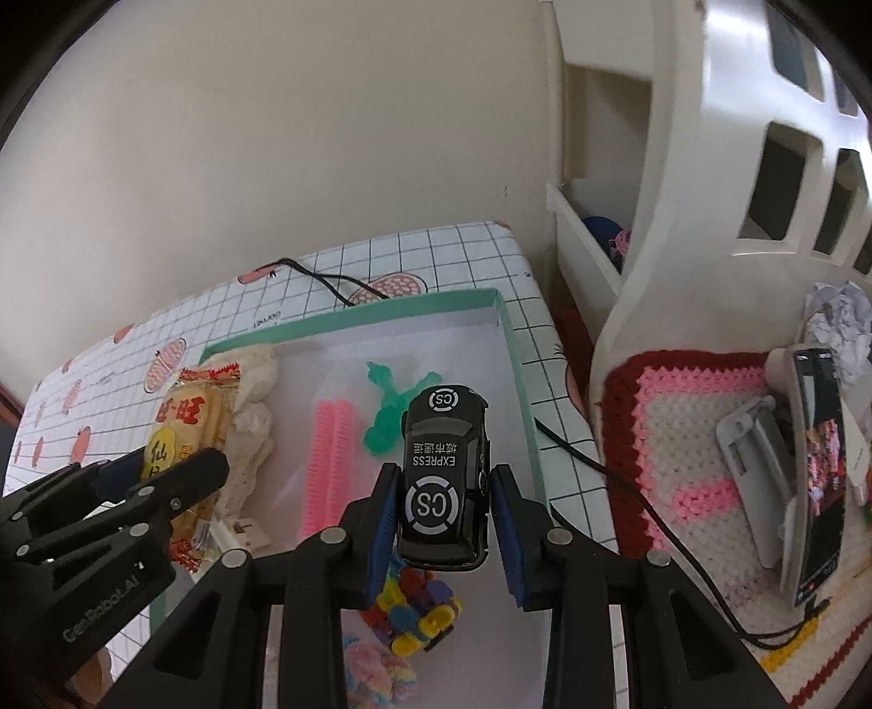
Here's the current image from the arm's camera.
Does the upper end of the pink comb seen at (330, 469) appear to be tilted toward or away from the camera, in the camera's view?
away from the camera
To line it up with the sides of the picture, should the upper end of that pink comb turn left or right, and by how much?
turn it left by 8°
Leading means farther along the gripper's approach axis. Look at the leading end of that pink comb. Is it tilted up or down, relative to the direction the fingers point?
up
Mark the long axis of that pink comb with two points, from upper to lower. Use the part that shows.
(341, 399) and (322, 540)
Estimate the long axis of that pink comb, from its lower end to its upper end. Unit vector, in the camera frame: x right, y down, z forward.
(0.02, -0.79, 0.62)
